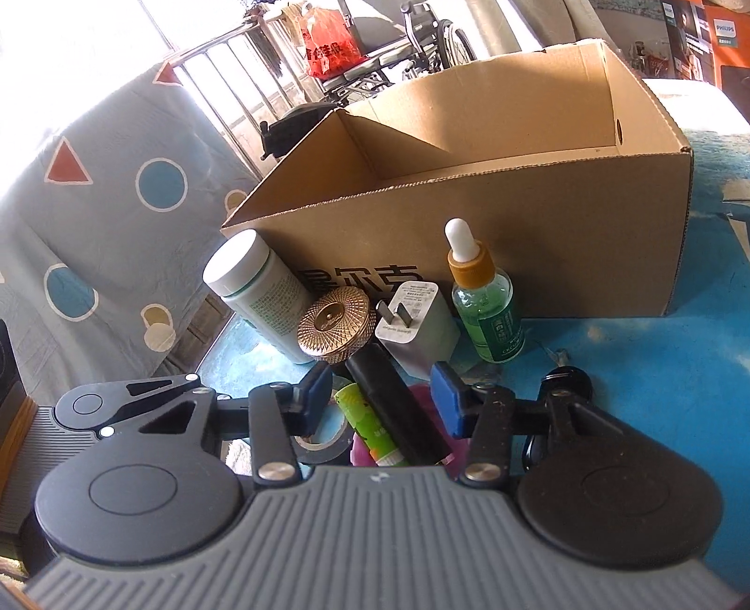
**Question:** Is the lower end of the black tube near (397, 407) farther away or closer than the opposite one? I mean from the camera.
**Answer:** closer

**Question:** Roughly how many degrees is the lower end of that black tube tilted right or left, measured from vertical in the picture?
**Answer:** 33° right

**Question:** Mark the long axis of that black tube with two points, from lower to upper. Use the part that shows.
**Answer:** (436, 465) and (360, 348)

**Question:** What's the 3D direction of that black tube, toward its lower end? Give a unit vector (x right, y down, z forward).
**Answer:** x=0.50, y=0.74, z=-0.45

